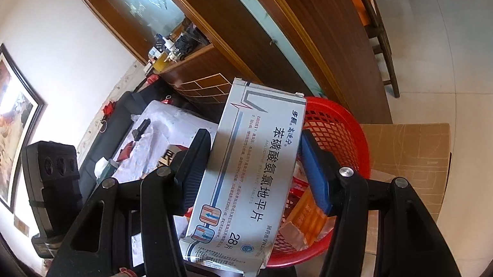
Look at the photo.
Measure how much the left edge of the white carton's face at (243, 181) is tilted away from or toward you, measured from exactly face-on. away from me by 3 deg
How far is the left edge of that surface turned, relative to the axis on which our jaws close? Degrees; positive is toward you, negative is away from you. -1
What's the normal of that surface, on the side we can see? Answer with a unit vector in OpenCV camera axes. x=-0.04, y=-0.18, z=-0.98
